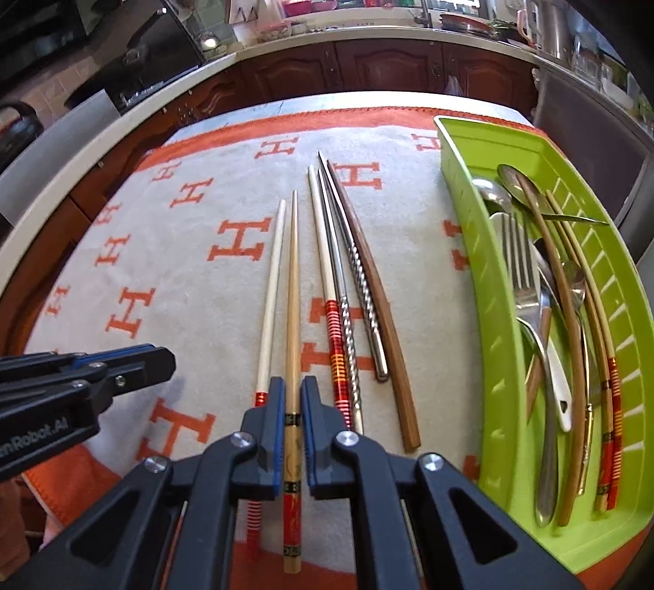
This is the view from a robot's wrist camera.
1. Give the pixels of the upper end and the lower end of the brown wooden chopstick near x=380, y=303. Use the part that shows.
x=329, y=160 and x=414, y=451
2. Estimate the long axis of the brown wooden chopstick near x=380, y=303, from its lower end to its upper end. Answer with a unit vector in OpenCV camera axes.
[-0.15, -0.81, 0.56]
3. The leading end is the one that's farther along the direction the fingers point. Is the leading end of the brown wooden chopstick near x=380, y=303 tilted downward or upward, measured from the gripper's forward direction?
up
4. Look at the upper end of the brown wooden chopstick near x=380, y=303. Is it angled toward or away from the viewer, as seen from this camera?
away
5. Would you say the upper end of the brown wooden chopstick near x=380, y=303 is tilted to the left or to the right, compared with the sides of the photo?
left
